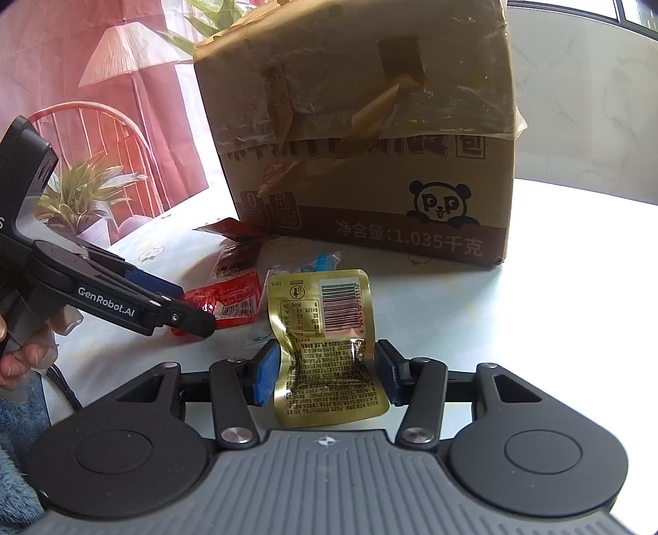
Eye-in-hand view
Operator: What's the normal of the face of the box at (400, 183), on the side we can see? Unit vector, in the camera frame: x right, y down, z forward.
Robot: x=-0.51, y=0.57, z=-0.64
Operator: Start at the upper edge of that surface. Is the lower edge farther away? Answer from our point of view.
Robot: yes
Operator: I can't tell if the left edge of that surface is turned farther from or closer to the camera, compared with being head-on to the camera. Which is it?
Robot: farther
